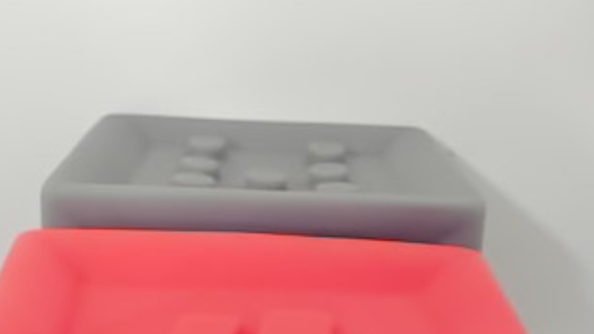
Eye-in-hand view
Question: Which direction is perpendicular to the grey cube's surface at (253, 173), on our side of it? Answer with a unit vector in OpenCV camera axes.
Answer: x=0.06, y=-0.97, z=-0.23

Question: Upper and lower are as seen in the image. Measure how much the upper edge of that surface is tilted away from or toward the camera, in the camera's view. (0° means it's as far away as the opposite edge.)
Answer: Away from the camera by 76 degrees

